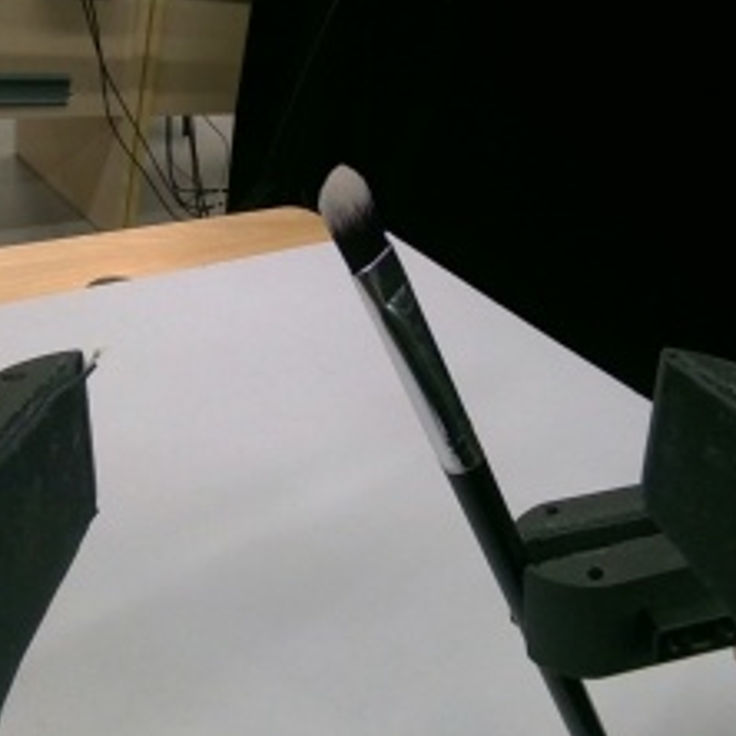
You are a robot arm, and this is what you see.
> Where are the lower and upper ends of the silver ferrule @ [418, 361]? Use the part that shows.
[469, 470] and [369, 256]
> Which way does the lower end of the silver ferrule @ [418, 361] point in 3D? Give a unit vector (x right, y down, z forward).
[0.40, 0.80, 0.45]
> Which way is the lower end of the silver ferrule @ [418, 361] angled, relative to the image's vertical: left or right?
right
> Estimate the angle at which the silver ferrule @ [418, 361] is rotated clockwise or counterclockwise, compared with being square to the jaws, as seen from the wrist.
counterclockwise by 26 degrees
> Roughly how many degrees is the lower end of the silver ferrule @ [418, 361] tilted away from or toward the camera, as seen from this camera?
away from the camera by 29 degrees
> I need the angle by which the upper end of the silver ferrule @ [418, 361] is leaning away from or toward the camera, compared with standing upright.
toward the camera by 8 degrees
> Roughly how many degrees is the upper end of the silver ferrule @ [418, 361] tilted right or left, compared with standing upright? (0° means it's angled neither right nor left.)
left by 40 degrees
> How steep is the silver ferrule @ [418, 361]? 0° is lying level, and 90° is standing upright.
50 degrees
